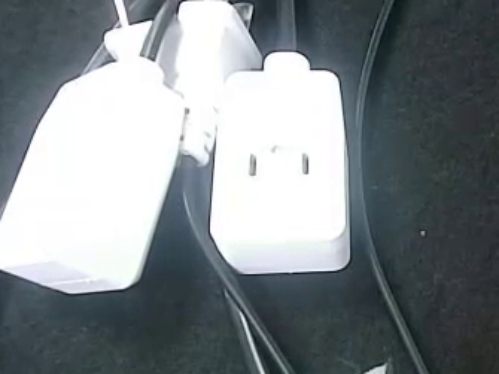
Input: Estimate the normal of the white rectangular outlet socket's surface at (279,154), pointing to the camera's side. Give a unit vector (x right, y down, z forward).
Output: x=-0.20, y=-0.52, z=-0.83
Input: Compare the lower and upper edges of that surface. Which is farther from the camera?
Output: The upper edge.
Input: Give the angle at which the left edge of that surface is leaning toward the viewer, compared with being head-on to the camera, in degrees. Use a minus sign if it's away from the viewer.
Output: -11
